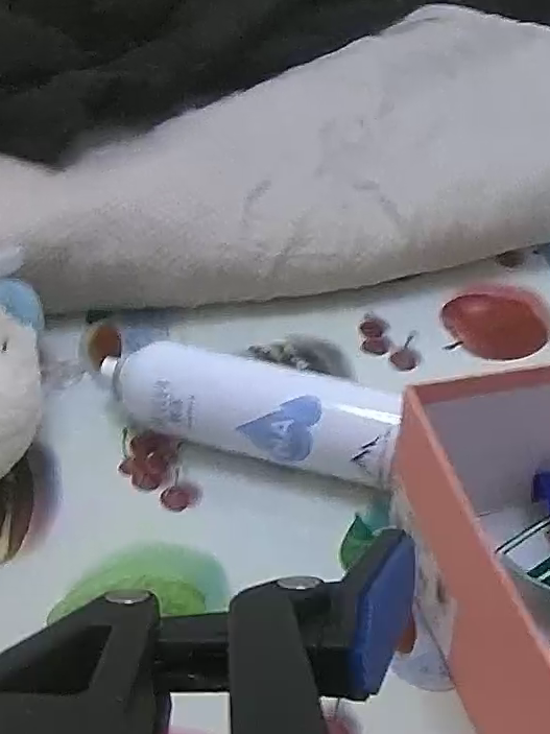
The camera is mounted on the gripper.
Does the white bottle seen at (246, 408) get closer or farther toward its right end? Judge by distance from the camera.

closer

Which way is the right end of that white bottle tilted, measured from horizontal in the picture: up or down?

down

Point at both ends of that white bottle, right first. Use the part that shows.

(396, 443) and (99, 370)

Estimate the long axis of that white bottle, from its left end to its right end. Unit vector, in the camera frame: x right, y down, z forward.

x=0.94, y=0.21, z=-0.26

